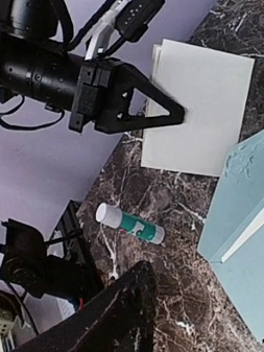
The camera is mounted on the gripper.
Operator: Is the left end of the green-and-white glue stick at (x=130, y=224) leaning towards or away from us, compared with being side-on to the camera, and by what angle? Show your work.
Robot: Ends: left (x=96, y=209); right (x=164, y=237)
Axis, right to left (right, down, forward): [-0.79, -0.40, -0.47]
Result: Towards by 31°
